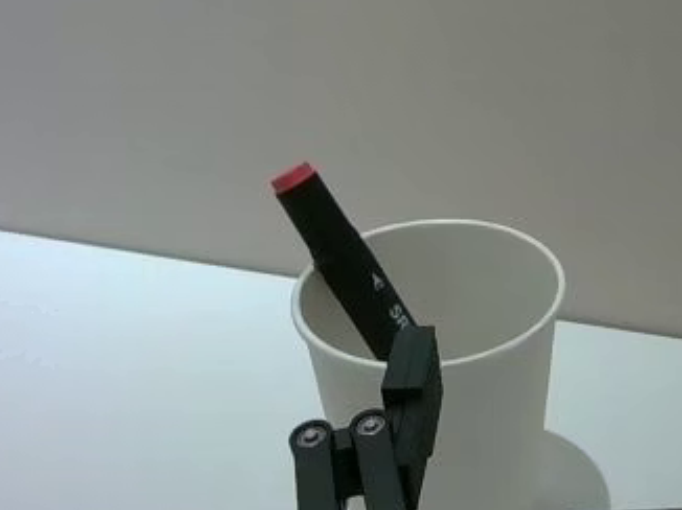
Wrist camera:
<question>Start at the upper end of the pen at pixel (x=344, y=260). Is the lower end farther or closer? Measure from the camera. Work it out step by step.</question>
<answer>Ends: lower (x=401, y=349); upper (x=287, y=170)
Axis, upper to lower (right, down, forward): x=0.52, y=0.83, z=0.20
Result: Farther</answer>
